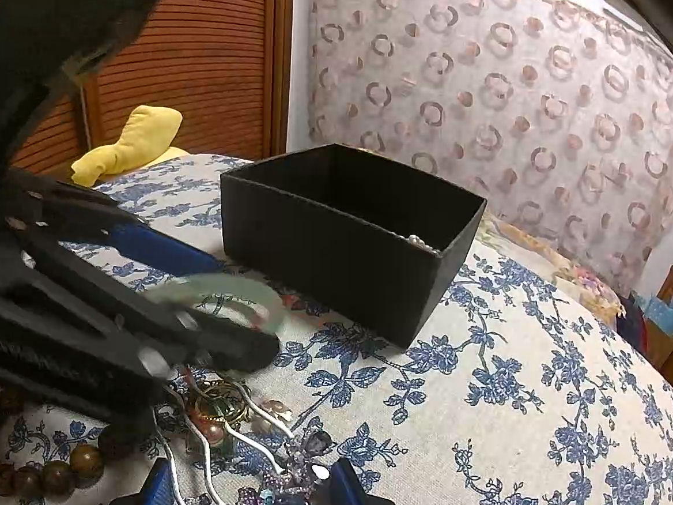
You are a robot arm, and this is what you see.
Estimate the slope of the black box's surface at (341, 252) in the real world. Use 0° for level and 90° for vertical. 89°.
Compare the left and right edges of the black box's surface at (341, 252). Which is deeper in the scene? Left.
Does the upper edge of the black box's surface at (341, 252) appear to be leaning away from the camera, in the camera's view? No.
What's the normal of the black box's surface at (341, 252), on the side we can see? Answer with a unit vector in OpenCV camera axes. [-0.52, 0.37, -0.77]
